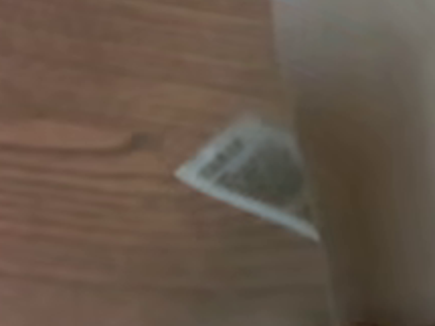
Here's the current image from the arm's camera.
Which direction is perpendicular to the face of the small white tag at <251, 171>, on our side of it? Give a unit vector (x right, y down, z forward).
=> (-0.29, 0.14, -0.95)
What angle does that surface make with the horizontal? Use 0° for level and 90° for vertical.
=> 1°
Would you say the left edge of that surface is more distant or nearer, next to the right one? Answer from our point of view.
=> more distant
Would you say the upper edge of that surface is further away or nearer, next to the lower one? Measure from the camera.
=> nearer
